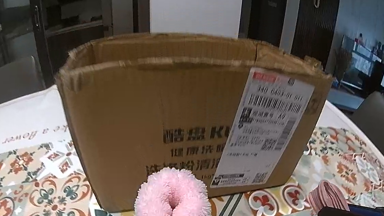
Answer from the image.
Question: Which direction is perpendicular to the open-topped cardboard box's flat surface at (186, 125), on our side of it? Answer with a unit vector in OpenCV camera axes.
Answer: (0.27, 0.46, -0.85)

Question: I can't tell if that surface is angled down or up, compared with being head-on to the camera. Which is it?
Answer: Down

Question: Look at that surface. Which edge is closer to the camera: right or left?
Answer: The left edge

